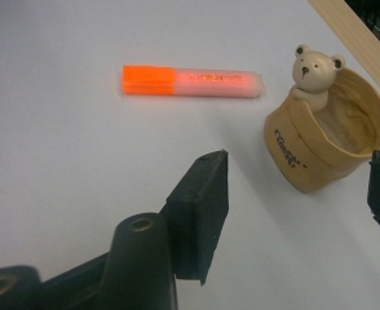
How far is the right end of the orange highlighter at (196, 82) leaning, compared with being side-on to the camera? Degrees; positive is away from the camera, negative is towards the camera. 6
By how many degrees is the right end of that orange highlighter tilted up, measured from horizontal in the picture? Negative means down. -2
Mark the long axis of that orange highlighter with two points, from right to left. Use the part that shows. (263, 85) and (122, 79)
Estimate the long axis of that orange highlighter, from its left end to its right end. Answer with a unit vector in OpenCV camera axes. x=1.00, y=-0.04, z=0.07
